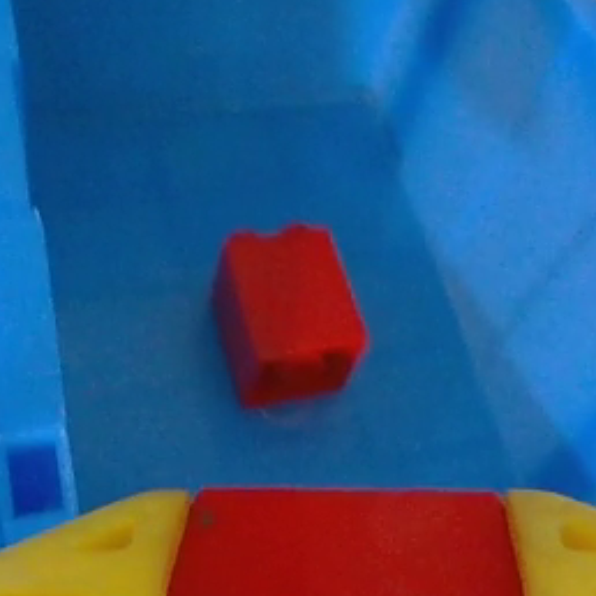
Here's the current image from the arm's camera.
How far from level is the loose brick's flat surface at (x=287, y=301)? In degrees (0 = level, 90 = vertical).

2 deg.

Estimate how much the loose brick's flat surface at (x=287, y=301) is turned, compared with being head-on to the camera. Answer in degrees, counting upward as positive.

28

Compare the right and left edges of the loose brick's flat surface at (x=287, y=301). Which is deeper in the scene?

Right.

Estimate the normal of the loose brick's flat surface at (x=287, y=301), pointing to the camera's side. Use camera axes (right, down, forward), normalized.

x=0.18, y=-0.47, z=-0.87

